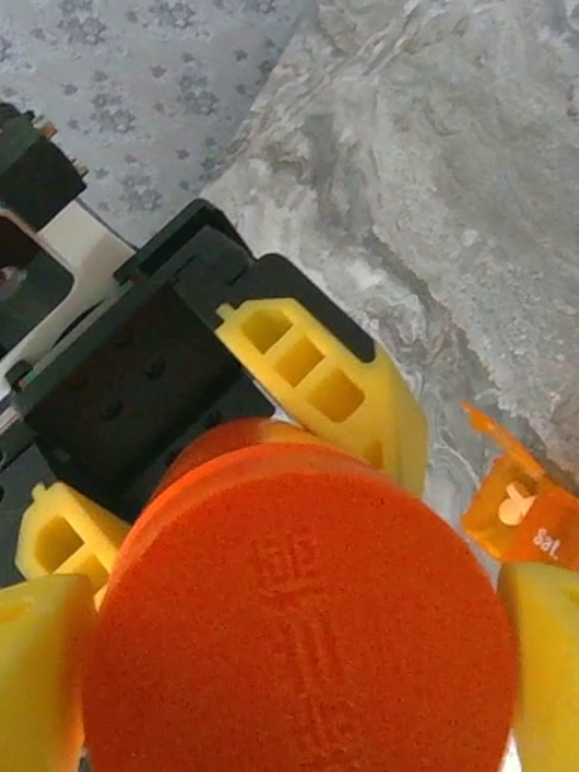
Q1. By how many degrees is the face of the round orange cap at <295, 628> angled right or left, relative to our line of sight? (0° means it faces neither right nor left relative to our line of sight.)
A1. 7° right

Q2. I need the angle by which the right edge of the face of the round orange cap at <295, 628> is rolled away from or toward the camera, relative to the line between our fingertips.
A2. 6° away from the camera

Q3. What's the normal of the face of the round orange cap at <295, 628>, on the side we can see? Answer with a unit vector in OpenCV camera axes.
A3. x=0.10, y=-0.03, z=-0.99

